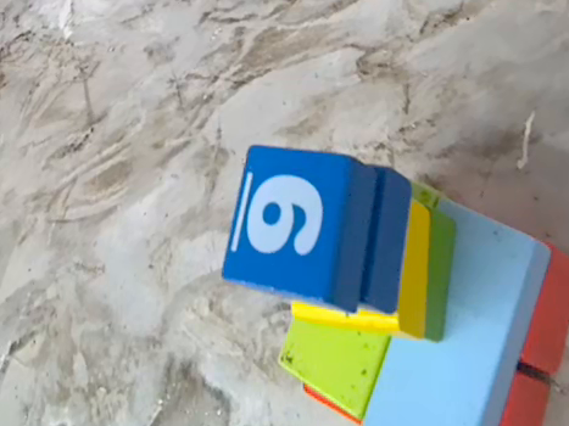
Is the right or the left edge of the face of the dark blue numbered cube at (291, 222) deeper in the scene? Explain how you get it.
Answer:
Normal (right, down, forward): x=-0.51, y=-0.23, z=-0.83
Result: the left edge
